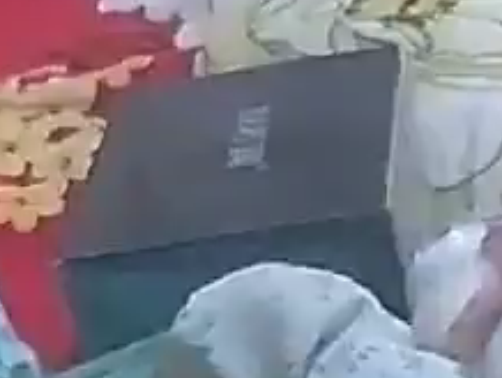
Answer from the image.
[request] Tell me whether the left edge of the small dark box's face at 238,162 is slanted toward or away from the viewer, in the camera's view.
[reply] Away
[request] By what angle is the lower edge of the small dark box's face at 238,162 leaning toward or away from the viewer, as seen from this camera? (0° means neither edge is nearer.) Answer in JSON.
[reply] {"direction": "toward", "degrees": 58}
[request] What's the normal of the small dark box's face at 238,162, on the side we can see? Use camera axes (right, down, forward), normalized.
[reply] x=-0.25, y=-0.81, z=-0.53
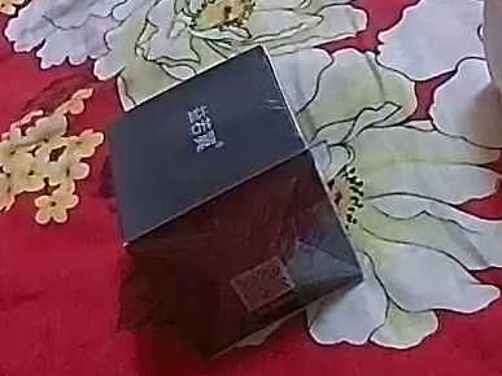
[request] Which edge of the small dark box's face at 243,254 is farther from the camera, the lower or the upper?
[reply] Lower
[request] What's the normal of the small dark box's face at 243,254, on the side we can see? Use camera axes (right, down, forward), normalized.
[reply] x=0.23, y=0.57, z=-0.79
